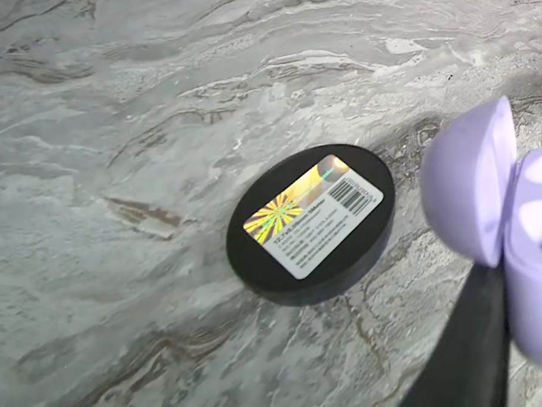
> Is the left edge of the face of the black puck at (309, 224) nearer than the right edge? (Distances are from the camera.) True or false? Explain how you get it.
Normal (right, down, forward): [-0.25, -0.55, -0.80]
Result: false
